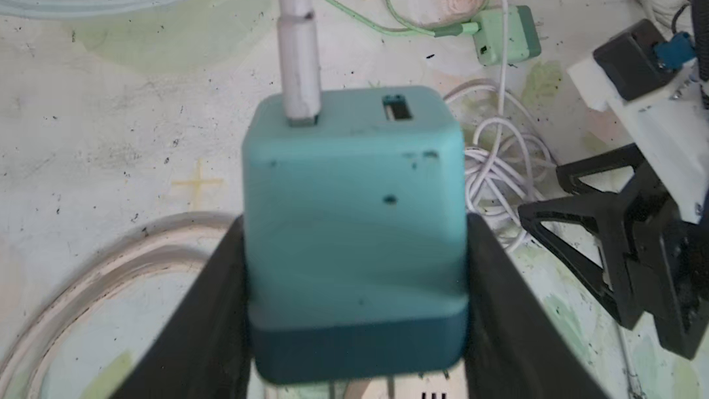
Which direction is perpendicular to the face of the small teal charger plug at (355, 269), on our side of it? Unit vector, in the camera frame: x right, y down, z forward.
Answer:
x=0.02, y=0.51, z=-0.86
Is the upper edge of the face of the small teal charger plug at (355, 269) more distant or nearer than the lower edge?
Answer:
Nearer
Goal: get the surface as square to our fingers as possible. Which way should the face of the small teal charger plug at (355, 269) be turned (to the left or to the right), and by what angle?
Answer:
Turn it 1° to the left
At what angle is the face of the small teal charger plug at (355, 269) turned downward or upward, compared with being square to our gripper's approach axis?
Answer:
20° upward
